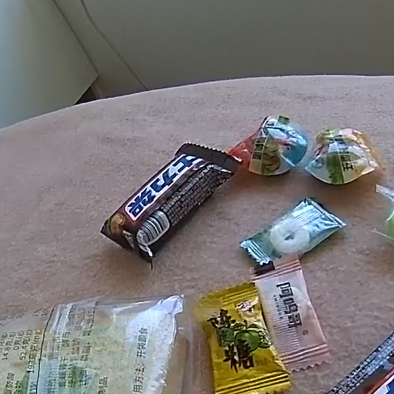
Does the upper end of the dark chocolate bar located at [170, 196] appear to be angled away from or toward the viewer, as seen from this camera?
away

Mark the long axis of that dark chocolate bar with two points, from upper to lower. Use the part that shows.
[222, 144] and [118, 250]

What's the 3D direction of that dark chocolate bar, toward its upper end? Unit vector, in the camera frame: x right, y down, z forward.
x=0.59, y=-0.63, z=0.50

